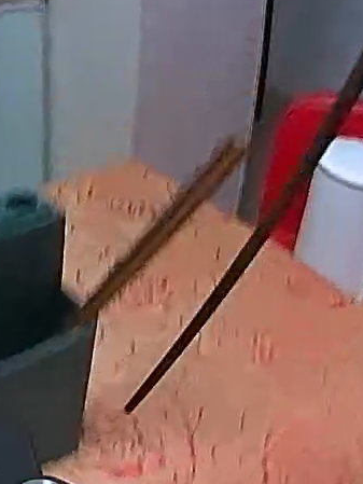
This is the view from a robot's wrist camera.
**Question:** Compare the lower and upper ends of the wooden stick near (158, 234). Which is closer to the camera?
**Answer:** Upper.

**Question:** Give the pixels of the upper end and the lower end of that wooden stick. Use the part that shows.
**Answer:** (240, 140) and (73, 324)

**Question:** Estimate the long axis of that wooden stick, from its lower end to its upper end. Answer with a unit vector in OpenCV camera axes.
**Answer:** [0.67, -0.70, -0.23]

